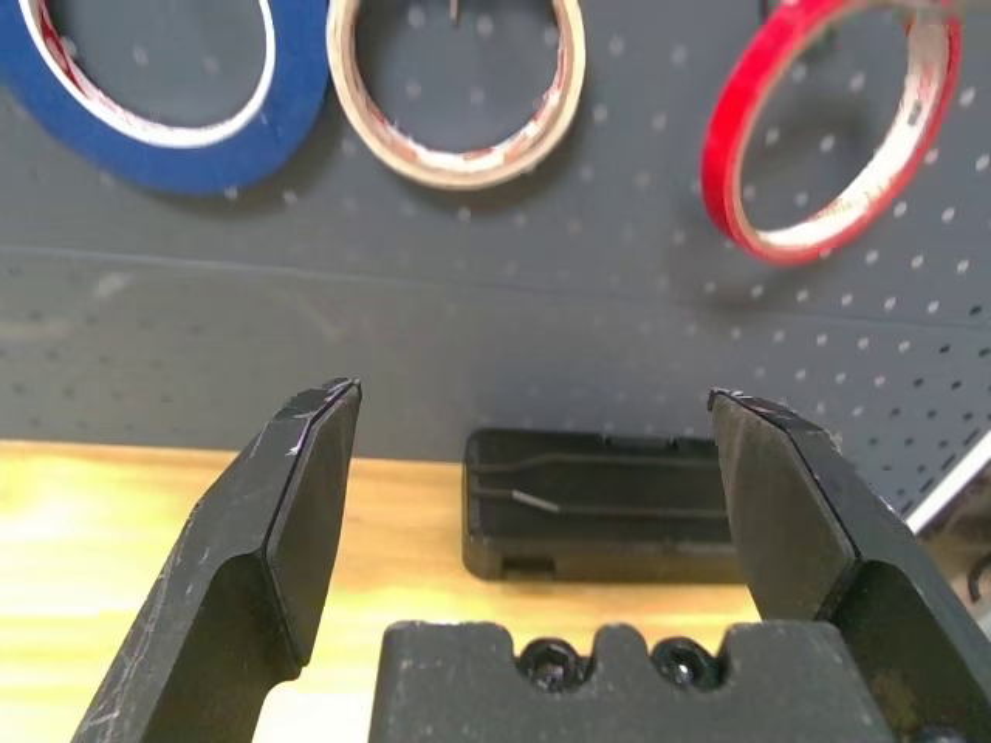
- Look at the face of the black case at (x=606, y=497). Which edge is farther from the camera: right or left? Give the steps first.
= Normal (right, down, forward): [0.13, -0.74, -0.66]
Result: right
